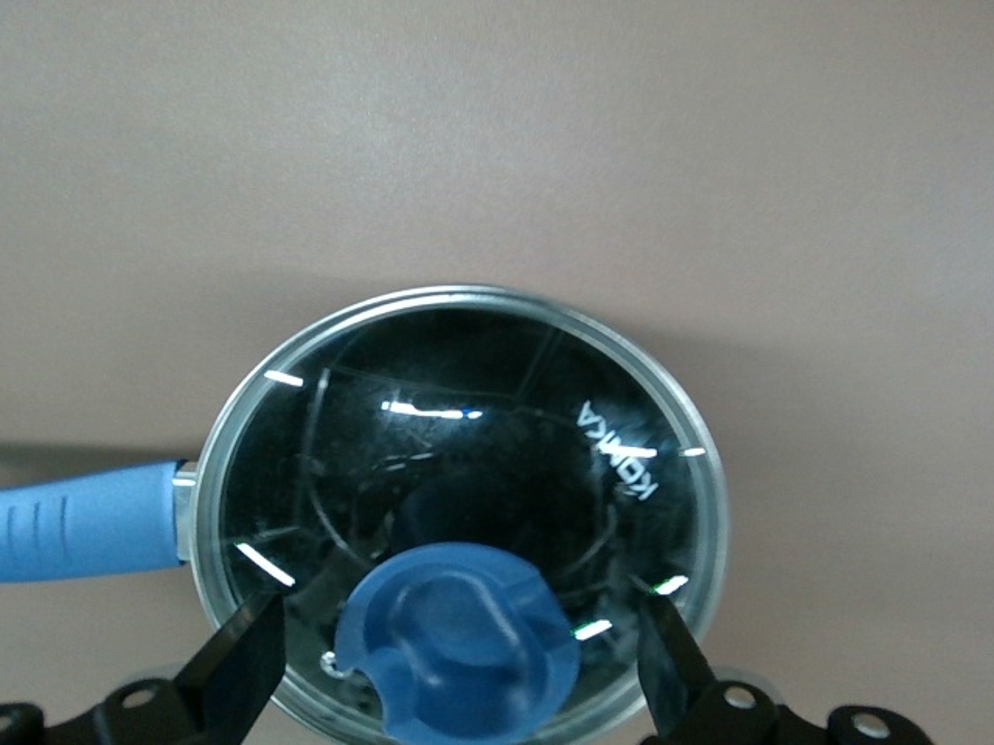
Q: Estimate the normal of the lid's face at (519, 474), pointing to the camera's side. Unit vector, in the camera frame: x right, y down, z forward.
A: [-0.04, 0.11, -0.99]
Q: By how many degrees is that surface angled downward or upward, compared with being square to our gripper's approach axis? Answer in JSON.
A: {"direction": "down", "degrees": 2}
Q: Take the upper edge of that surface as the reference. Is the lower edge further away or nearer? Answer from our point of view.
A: Further away
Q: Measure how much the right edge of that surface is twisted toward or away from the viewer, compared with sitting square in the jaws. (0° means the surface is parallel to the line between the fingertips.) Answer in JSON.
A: {"direction": "toward", "degrees": 2}
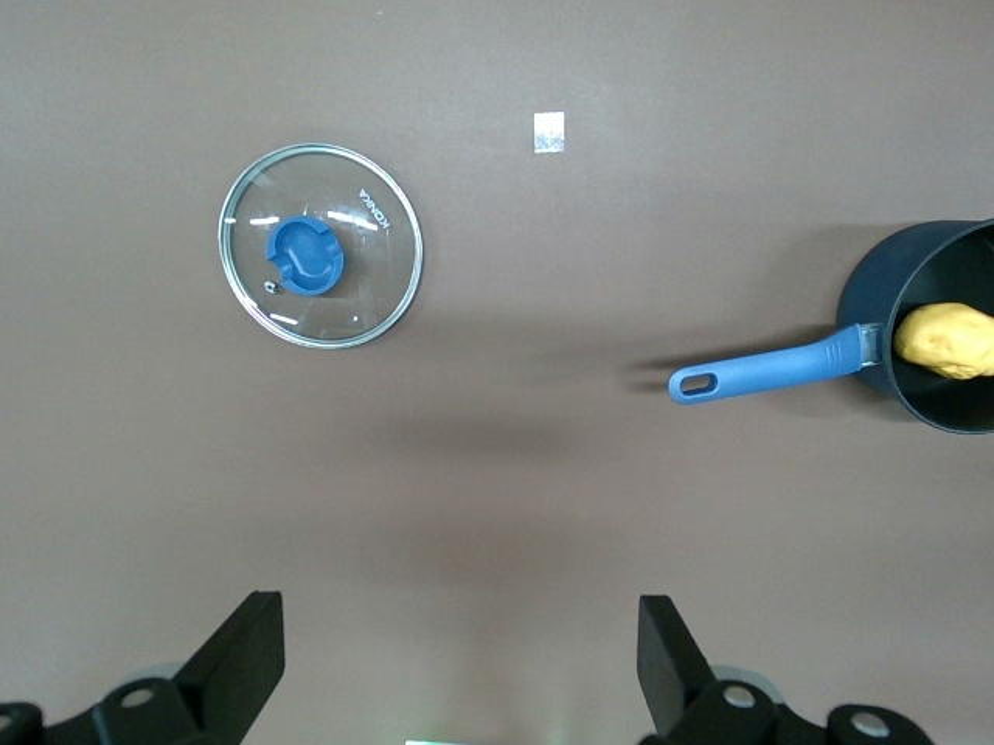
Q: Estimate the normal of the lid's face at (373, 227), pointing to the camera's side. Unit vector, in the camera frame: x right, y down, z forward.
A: [-0.01, 0.26, -0.97]
